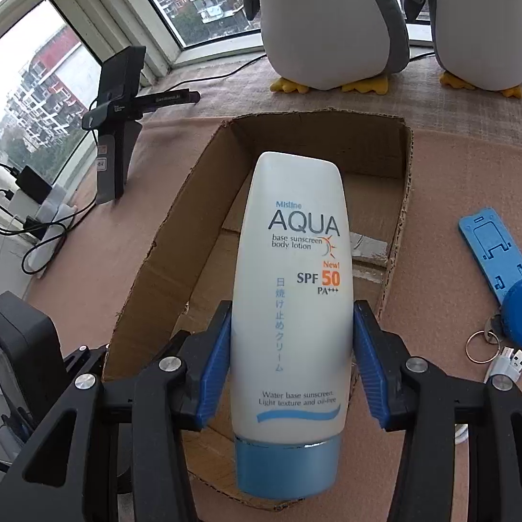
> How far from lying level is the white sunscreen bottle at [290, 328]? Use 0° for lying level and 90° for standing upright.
9°.
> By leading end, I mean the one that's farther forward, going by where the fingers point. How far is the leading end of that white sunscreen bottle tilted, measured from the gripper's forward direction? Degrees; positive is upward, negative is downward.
57
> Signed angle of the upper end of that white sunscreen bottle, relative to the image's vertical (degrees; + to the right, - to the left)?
1
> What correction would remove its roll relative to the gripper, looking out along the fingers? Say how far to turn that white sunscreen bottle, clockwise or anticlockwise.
Turn it anticlockwise by 2°.
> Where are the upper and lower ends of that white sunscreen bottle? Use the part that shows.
[295, 152] and [286, 501]
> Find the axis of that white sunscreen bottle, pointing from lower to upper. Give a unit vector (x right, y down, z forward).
x=0.05, y=-0.98, z=0.21
